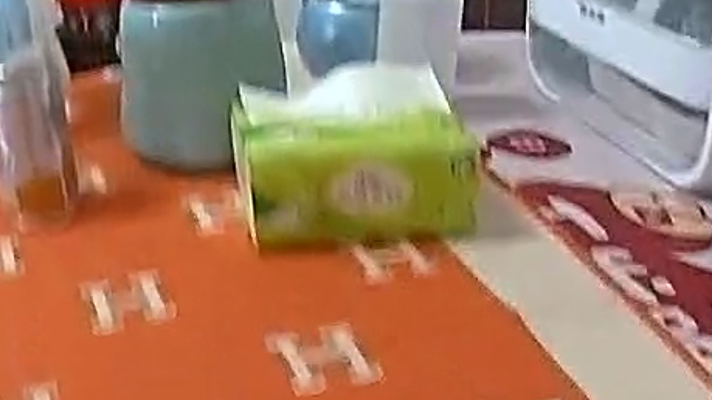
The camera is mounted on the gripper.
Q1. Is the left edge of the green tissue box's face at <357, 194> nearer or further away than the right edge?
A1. Nearer

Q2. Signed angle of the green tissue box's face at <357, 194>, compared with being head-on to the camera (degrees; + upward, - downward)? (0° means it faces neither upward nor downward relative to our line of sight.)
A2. -24

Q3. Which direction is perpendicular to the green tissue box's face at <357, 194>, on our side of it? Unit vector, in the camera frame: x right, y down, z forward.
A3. [0.19, 0.40, -0.90]

